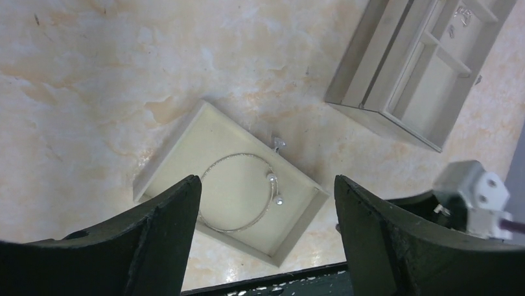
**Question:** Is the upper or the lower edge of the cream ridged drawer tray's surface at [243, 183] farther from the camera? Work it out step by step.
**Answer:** Normal (right, down, forward): x=0.40, y=0.26, z=-0.88
Result: Lower

